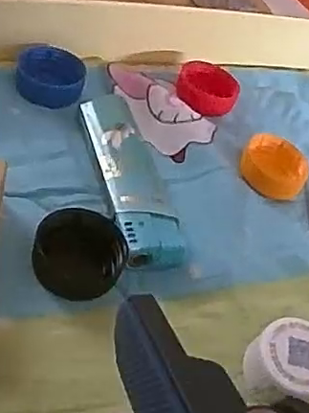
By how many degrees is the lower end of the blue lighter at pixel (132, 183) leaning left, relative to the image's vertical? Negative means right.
-20
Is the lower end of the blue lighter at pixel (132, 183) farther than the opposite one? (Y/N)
N
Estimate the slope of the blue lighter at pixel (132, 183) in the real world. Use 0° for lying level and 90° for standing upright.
0 degrees.
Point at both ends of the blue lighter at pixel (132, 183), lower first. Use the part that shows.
(163, 272) and (98, 95)
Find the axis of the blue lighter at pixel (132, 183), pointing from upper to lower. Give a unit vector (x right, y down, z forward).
[0.29, 0.74, -0.60]
